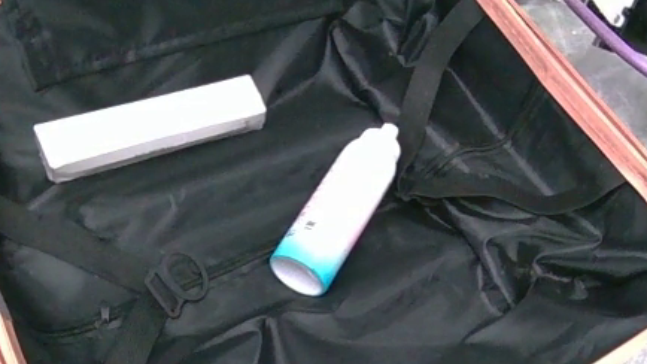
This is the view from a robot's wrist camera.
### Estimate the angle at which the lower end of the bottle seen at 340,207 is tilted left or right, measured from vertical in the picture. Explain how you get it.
Ends: lower 292,289; upper 391,123
Result: left by 31 degrees

